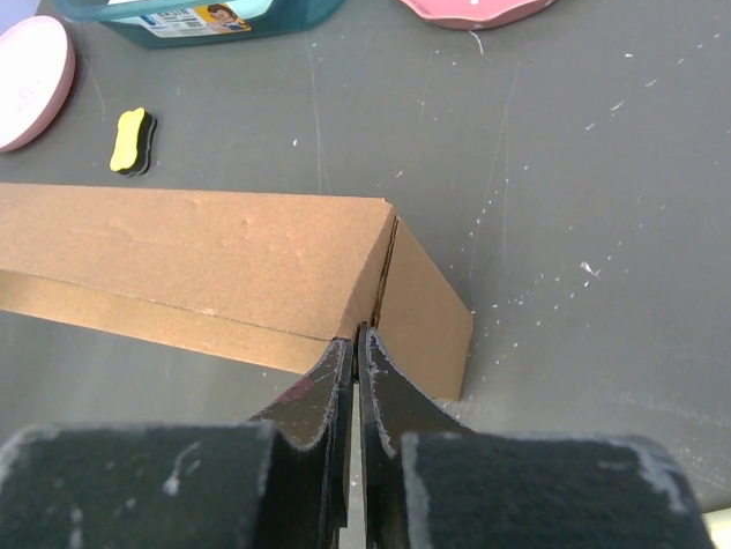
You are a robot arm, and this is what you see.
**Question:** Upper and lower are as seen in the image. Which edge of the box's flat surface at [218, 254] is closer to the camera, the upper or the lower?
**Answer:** Lower

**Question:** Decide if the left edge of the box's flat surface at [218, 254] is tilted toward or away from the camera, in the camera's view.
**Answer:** Away

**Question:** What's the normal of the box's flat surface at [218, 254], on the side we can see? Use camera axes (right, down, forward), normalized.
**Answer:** (-0.24, -0.60, -0.77)

